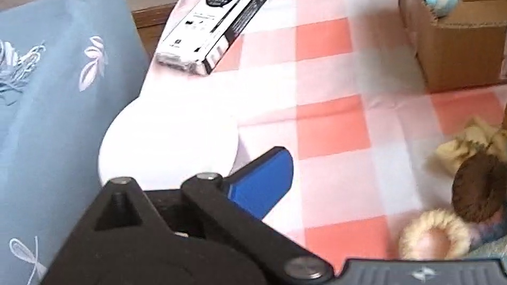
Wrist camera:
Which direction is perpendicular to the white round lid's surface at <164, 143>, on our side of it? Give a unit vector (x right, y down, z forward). [-0.26, -0.59, -0.76]
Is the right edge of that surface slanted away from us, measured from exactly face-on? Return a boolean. false
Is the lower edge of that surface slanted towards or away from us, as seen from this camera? towards
